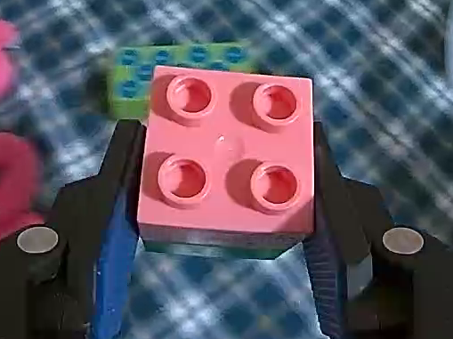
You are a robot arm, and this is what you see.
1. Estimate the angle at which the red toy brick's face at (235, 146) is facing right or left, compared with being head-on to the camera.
2 deg right
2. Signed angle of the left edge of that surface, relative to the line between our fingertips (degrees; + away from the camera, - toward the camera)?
1
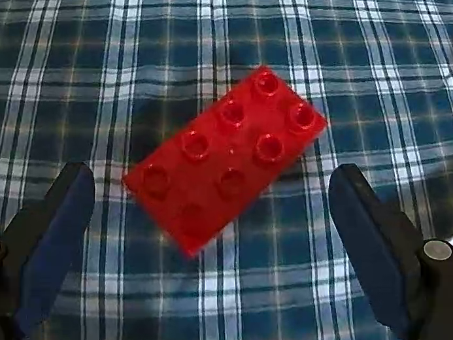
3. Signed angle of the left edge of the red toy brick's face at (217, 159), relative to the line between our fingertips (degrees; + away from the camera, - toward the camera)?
-6
